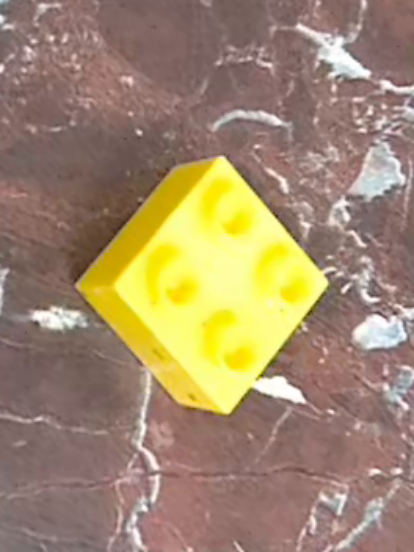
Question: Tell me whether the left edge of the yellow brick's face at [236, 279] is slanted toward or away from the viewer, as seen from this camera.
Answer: Toward.

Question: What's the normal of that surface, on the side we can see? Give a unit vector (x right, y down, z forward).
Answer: [0.48, 0.03, -0.88]

